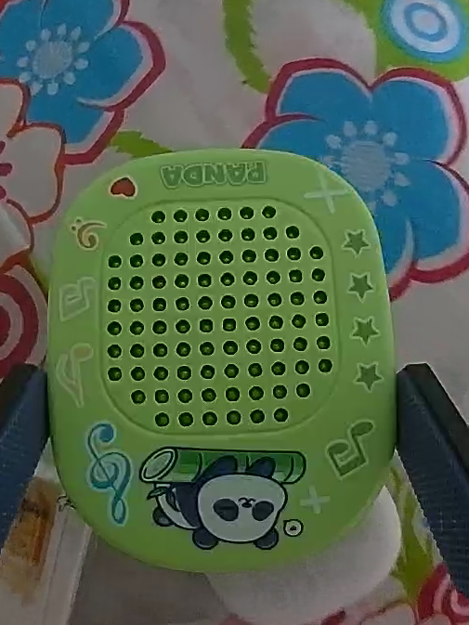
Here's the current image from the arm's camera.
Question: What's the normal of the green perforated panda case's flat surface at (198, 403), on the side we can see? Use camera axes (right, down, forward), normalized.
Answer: [0.00, -0.15, -0.99]

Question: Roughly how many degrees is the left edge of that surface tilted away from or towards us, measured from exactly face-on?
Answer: away by 3°

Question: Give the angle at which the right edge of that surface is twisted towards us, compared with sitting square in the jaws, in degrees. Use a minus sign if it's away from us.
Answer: 1

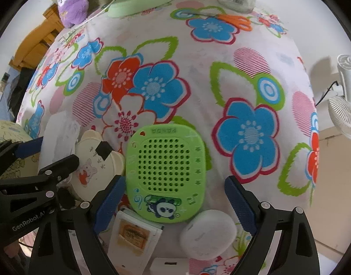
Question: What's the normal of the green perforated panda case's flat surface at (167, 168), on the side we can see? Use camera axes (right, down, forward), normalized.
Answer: [-0.12, -0.20, -0.97]

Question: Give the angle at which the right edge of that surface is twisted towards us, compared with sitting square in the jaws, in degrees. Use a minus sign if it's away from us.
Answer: 7

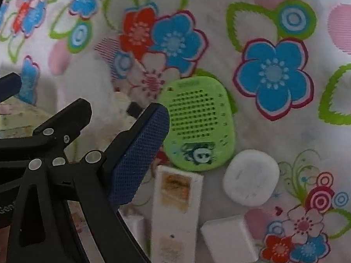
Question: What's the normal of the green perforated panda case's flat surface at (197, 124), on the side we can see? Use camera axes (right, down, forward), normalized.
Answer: [-0.35, -0.04, -0.93]

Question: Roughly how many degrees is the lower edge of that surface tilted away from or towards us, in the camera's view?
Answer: towards by 4°

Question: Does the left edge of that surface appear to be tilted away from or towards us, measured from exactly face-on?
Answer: away

